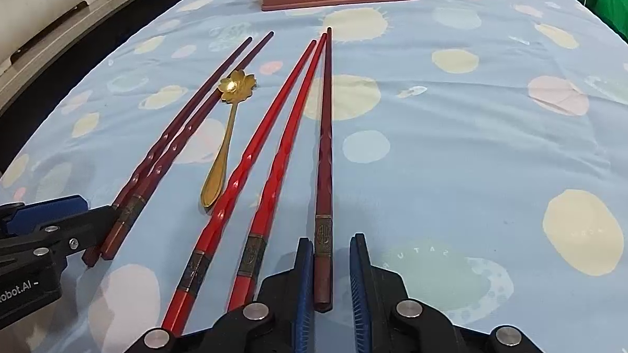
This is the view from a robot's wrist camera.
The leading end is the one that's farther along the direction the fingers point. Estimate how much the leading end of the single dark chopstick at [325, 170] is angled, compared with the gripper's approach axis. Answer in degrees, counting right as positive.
0

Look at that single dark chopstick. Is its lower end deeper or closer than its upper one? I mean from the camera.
closer

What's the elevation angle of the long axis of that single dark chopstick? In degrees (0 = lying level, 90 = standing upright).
0 deg

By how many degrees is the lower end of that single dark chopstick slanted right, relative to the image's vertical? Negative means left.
-1

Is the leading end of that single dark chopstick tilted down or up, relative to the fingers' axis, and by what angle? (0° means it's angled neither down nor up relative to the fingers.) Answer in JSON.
{"direction": "up", "degrees": 33}

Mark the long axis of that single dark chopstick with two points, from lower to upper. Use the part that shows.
[322, 312] and [329, 29]

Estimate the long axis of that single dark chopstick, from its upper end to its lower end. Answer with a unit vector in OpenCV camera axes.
[-0.04, 0.75, -0.66]

